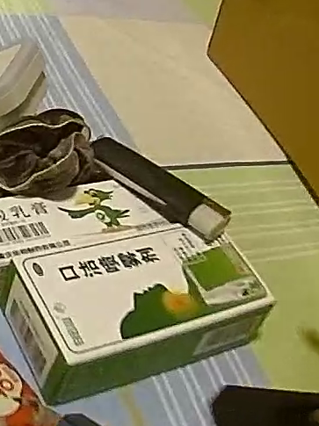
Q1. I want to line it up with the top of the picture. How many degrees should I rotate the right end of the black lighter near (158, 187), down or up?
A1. Turn it up by 34 degrees.

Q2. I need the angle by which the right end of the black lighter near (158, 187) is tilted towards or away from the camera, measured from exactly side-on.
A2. Towards the camera by 20 degrees.

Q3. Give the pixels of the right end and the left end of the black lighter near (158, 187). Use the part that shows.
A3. (223, 232) and (91, 143)

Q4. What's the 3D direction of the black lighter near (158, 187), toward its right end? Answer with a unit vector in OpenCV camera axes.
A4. (0.79, 0.52, -0.32)

